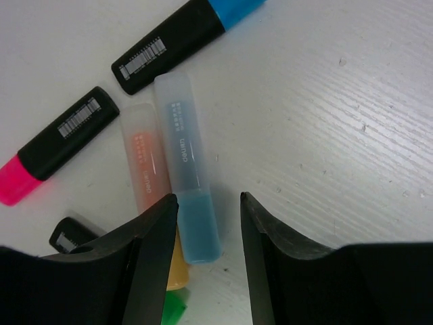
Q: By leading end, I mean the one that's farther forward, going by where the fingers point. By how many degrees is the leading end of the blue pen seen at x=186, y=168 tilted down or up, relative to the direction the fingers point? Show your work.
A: Ends: upper x=170, y=73; lower x=204, y=263
Axis, lower to upper (right, down, forward): x=-0.19, y=-0.97, z=0.14
Fingers: x=0.00, y=-0.76, z=0.65
Result: 33 degrees up
